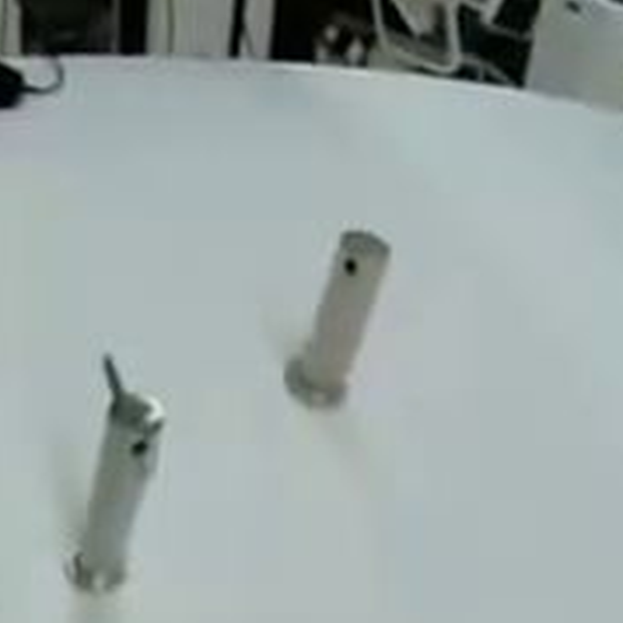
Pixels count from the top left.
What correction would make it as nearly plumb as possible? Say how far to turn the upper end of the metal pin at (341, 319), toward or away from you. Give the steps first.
Ends: upper (369, 234); lower (308, 403)
Axis, lower to upper (right, down, forward): [0.29, -0.78, -0.55]
Up: [0.30, -0.80, -0.53]
Result: Turn it away from me by 2°.
